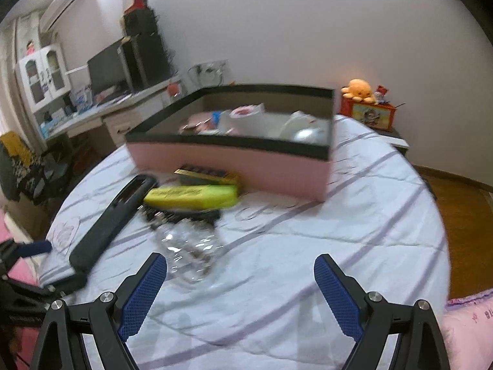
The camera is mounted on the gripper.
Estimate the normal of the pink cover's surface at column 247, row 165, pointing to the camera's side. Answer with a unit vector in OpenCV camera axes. (-0.40, 0.59, -0.70)
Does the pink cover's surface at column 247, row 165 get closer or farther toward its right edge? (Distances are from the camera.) closer
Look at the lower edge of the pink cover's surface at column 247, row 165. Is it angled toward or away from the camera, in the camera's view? away from the camera
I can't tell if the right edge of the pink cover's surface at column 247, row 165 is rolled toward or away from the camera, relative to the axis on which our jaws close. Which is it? toward the camera
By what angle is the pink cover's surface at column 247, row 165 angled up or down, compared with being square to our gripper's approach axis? down by 31°
